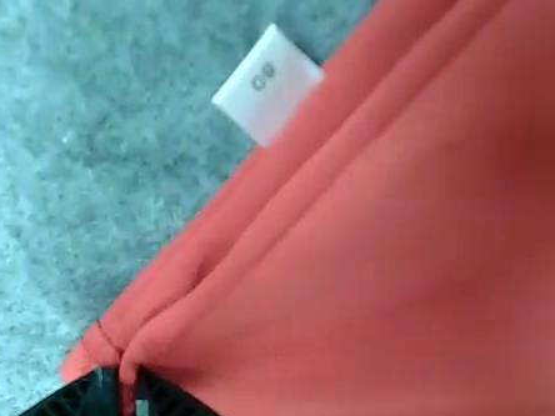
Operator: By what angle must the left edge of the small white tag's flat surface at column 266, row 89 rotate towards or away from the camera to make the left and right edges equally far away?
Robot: Turn it 13° away from the camera.
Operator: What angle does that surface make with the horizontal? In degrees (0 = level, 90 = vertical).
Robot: 1°.
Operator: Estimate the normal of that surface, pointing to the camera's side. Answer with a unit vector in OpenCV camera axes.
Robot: (0.24, 0.35, -0.90)
